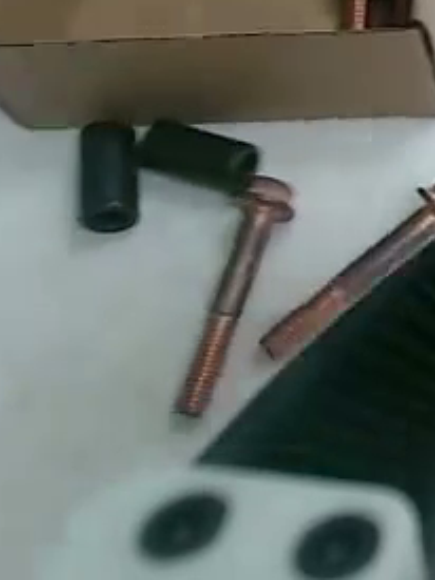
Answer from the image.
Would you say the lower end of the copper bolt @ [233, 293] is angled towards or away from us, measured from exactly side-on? Towards.
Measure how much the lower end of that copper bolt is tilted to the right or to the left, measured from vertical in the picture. 21 deg left.
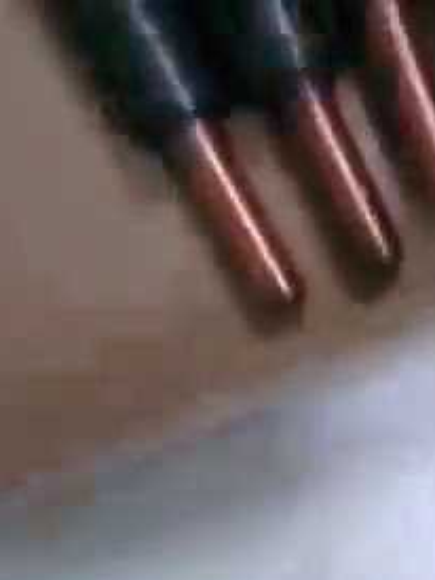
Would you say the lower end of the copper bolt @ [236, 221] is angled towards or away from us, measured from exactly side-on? Towards.
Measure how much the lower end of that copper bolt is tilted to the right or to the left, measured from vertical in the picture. 29 deg right.
